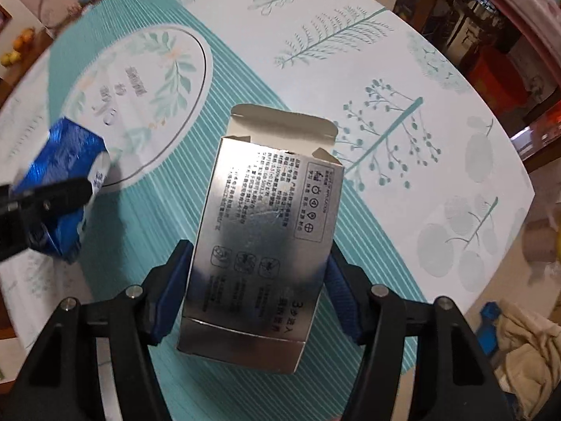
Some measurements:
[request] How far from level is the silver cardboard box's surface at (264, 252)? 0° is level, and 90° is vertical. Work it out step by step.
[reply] Normal (right, down, forward): x=0.08, y=-0.06, z=-1.00
Up: x=-0.04, y=-0.12, z=-0.99
Result: 7°
